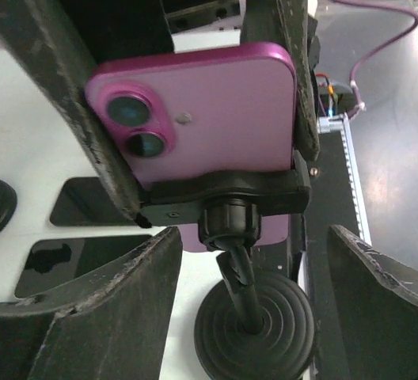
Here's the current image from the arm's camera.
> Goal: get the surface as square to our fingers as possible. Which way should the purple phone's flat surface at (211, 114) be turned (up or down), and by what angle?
turn it 3° up
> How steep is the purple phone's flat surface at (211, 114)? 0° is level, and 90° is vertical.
90°
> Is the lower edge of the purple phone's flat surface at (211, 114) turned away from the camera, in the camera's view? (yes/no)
yes
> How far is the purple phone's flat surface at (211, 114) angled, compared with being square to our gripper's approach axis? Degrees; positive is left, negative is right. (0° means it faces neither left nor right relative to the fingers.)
-7
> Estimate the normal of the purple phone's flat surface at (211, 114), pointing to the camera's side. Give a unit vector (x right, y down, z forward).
x=0.04, y=0.79, z=-0.61
